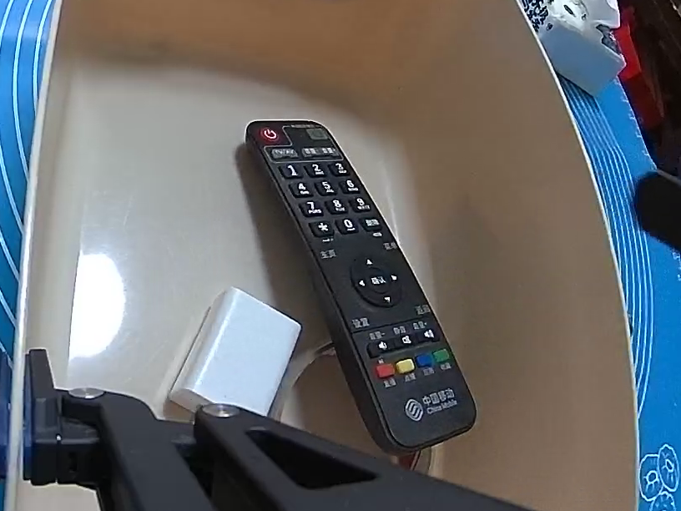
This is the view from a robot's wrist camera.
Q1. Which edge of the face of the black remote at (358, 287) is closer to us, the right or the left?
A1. left

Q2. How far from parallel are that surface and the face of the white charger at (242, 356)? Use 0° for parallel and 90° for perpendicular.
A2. 13 degrees

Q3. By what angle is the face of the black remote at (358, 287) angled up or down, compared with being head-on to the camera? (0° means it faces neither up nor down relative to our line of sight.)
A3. 37 degrees up

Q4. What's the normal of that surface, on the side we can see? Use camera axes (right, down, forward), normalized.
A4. x=0.39, y=-0.59, z=-0.71

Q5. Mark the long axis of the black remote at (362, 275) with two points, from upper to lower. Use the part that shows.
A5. (280, 106) and (426, 449)

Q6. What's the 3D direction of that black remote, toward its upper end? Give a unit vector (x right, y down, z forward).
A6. x=-0.37, y=-0.81, z=0.46

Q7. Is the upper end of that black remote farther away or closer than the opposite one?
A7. farther away

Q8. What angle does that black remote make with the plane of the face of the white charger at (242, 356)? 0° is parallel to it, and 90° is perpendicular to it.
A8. 13 degrees

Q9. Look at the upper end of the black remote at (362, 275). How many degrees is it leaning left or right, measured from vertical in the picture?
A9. 23 degrees left

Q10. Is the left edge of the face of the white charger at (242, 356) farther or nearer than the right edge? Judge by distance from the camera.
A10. nearer

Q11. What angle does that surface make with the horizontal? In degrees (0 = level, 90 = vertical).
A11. 2 degrees

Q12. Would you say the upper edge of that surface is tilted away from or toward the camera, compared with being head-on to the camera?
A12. away

